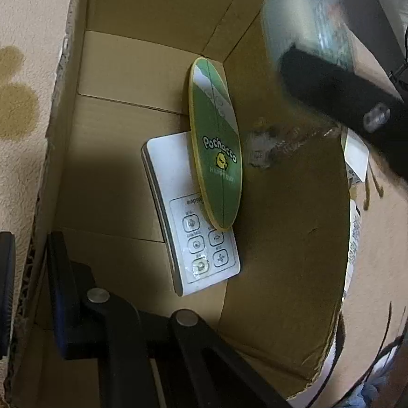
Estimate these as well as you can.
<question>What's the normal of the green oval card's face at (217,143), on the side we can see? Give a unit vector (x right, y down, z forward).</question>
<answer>x=0.70, y=-0.23, z=-0.68</answer>
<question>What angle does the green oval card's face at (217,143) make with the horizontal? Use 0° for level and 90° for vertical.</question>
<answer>19°</answer>
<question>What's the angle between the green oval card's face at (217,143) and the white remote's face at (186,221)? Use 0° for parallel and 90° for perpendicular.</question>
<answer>20°</answer>
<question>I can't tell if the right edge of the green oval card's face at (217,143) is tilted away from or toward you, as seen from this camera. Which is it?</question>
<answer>away</answer>
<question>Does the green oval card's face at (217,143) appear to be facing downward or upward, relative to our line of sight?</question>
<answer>up</answer>
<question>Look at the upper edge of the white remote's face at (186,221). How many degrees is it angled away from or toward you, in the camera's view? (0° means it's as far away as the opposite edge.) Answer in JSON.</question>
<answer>{"direction": "away", "degrees": 6}</answer>
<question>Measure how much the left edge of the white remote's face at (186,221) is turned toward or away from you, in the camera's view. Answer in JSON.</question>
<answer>{"direction": "toward", "degrees": 22}</answer>
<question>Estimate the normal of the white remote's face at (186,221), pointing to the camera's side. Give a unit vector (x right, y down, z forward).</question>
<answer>x=0.43, y=-0.16, z=-0.89</answer>
